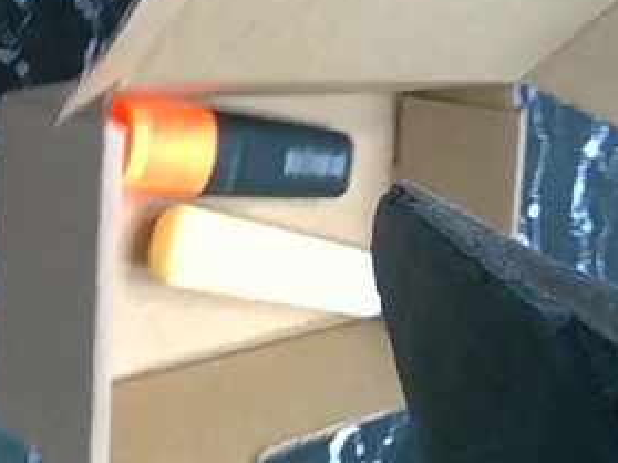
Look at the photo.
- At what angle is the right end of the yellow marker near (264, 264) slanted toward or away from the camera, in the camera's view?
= Away by 53°
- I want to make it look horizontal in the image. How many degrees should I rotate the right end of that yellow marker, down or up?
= Turn it up by 12°
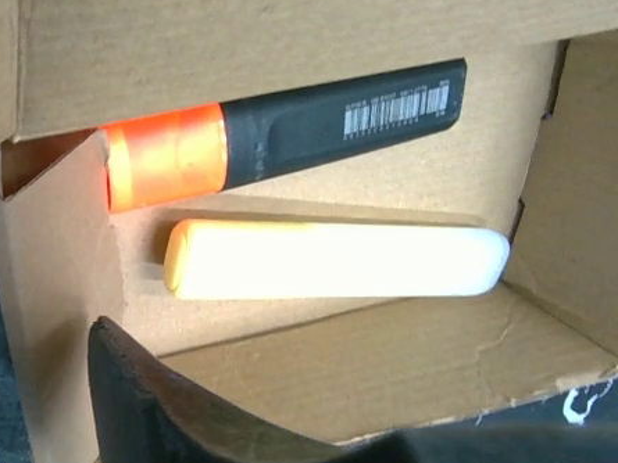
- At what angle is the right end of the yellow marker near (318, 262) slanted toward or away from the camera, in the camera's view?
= Away by 42°
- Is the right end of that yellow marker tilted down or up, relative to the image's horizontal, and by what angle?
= Down by 1°
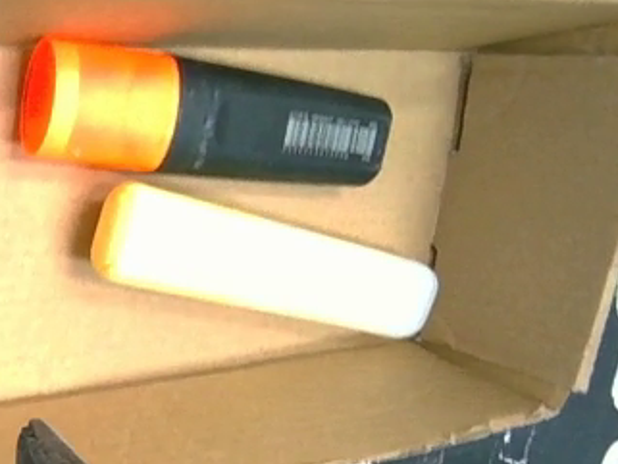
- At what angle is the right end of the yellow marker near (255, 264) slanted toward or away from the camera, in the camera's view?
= Away by 48°
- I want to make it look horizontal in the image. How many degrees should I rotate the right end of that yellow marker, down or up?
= Turn it up by 13°
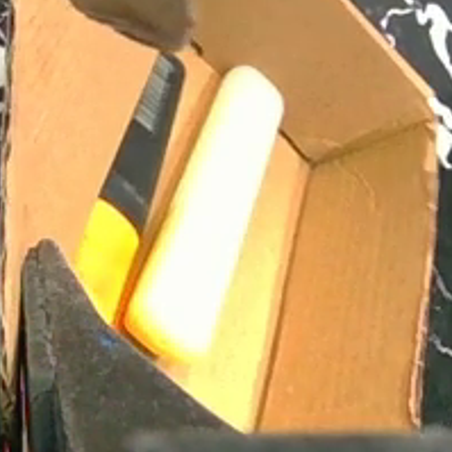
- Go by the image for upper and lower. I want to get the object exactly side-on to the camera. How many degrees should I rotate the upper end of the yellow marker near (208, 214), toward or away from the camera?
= Turn it toward the camera by 40°
